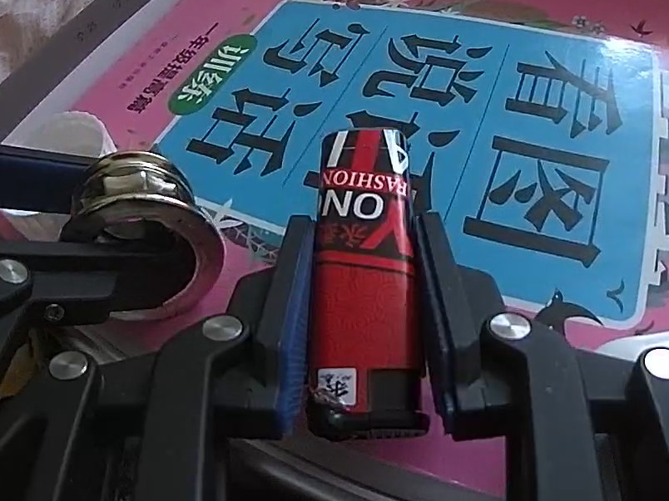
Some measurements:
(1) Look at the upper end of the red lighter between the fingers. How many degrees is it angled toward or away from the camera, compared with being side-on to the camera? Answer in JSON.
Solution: {"direction": "away", "degrees": 28}
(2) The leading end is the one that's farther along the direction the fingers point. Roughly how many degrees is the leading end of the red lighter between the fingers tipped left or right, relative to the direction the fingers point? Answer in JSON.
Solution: {"direction": "left", "degrees": 2}
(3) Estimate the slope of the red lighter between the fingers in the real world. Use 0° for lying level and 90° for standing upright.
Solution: 0°
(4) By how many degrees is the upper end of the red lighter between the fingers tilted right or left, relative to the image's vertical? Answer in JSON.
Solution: {"direction": "left", "degrees": 2}
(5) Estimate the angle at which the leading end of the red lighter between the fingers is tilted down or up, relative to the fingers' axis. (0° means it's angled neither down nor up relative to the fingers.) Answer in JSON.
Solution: {"direction": "up", "degrees": 30}
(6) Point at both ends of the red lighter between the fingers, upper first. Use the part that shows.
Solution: [361, 127] and [369, 439]
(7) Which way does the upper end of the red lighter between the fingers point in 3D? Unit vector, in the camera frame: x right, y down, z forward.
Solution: x=0.01, y=-0.88, z=0.48
